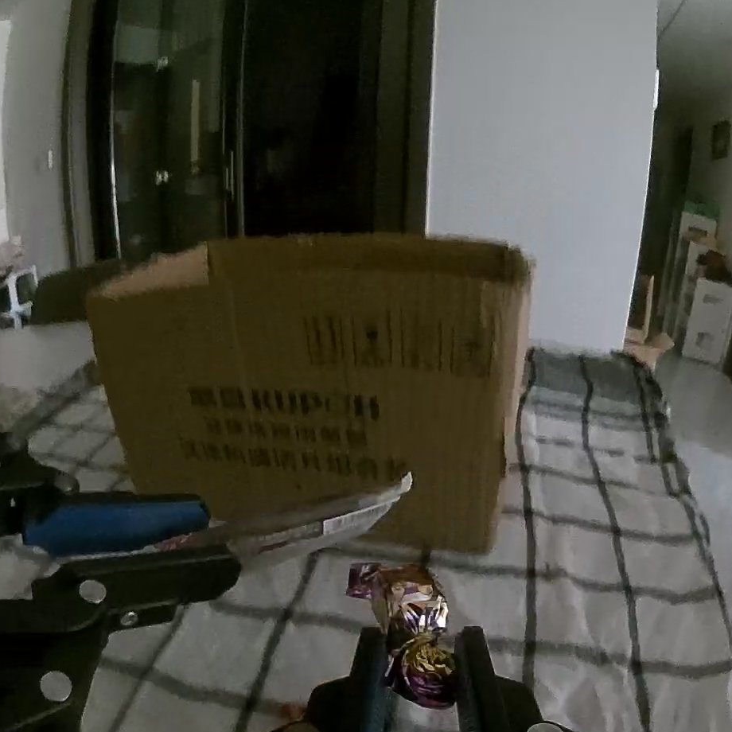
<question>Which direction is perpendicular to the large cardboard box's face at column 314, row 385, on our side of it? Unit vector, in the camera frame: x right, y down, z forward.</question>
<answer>(-0.24, 0.39, -0.89)</answer>
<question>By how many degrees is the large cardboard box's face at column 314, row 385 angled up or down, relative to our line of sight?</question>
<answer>down by 27 degrees</answer>
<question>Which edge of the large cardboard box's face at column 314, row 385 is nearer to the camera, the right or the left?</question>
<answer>right</answer>
